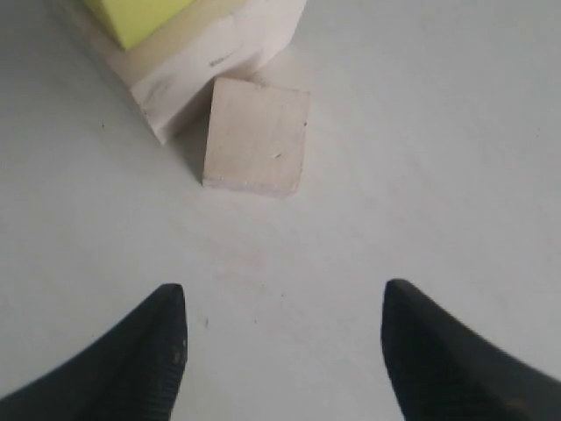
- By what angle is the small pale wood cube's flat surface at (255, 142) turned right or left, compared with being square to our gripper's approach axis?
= right by 8 deg
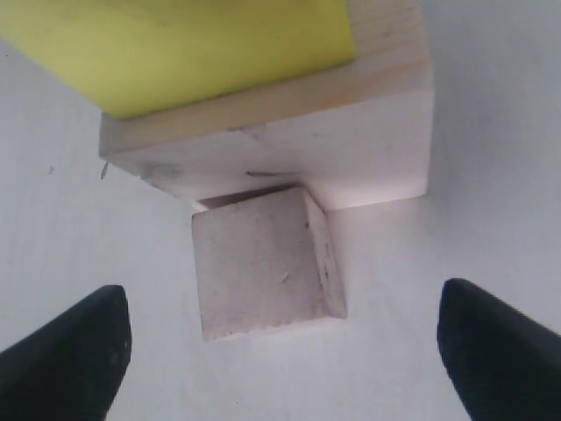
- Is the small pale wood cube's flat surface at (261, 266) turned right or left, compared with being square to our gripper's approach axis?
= left
